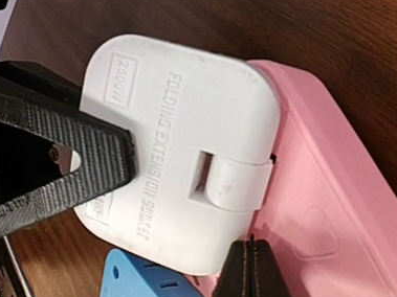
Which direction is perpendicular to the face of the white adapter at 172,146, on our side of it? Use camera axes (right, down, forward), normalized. [-0.25, 0.20, -0.95]
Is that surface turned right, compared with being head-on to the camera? Nope.
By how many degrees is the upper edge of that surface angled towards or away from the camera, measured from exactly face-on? Towards by 12 degrees.
